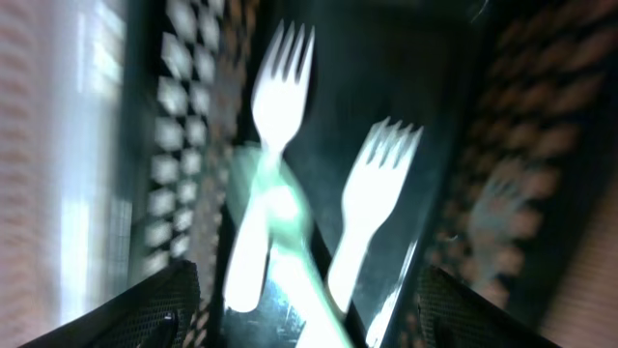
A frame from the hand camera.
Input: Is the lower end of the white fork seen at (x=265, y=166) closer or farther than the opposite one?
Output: farther
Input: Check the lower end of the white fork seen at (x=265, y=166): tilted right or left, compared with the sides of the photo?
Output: left
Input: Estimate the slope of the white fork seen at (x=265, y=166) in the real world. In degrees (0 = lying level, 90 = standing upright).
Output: 2 deg
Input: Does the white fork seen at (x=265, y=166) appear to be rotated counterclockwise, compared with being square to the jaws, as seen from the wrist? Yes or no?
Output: no
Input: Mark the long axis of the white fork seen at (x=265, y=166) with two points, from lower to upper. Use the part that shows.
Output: (x=237, y=311) and (x=293, y=22)
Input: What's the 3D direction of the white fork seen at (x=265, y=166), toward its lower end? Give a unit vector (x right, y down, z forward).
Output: (-0.22, 0.94, 0.27)
